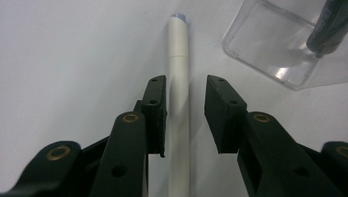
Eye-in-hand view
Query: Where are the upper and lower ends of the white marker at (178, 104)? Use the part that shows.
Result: (178, 14) and (179, 196)
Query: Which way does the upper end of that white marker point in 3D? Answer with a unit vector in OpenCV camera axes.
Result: x=0.00, y=-1.00, z=0.07
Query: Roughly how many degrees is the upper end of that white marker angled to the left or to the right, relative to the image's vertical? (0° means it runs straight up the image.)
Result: 0°
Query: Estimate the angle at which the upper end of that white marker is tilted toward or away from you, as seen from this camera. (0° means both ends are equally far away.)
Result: 3° away
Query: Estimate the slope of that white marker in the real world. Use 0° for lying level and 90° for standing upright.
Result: 2°
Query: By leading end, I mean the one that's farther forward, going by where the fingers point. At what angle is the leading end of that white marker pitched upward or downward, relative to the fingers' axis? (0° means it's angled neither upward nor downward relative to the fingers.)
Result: 68° up
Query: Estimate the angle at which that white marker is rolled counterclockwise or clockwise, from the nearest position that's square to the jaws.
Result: 0°
